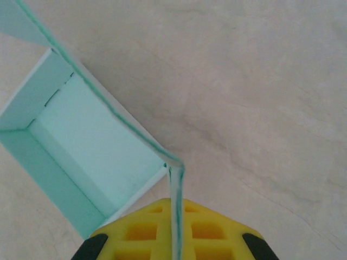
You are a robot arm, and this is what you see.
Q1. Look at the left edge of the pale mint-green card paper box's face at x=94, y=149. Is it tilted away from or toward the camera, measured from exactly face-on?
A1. Away from the camera.

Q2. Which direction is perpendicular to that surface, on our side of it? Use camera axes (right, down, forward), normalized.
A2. x=-0.13, y=0.01, z=-0.99

